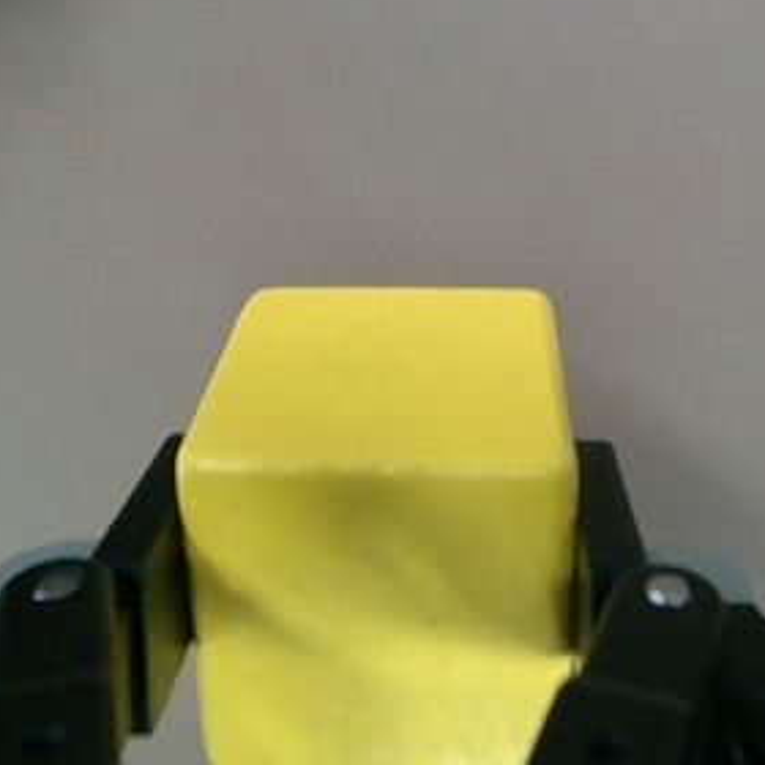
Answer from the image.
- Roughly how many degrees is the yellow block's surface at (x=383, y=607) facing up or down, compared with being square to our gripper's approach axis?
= Down by 6°
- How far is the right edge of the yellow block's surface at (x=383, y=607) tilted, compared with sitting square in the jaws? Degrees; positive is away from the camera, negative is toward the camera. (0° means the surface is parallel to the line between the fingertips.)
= -2
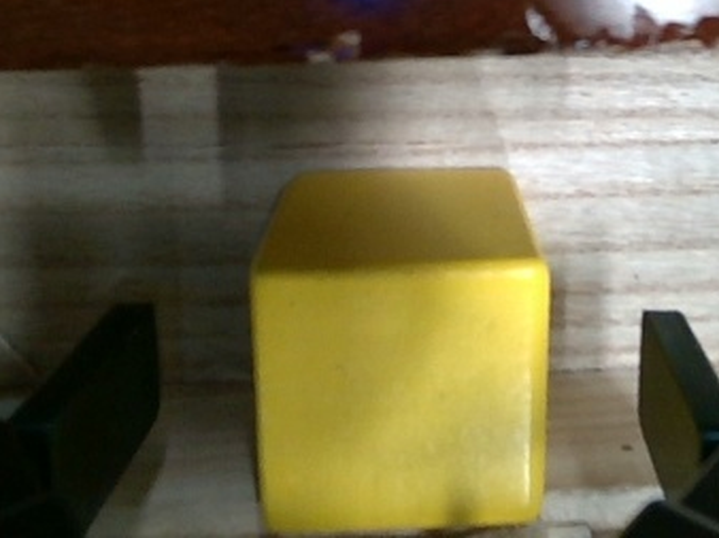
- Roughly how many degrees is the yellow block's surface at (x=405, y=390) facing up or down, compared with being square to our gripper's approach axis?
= Up by 1°
